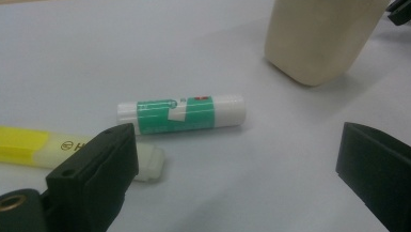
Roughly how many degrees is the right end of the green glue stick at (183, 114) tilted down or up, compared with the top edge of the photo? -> 4 degrees up.
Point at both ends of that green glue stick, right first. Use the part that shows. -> (245, 110) and (117, 118)
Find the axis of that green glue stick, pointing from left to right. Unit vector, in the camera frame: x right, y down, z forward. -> [0.99, -0.07, 0.14]
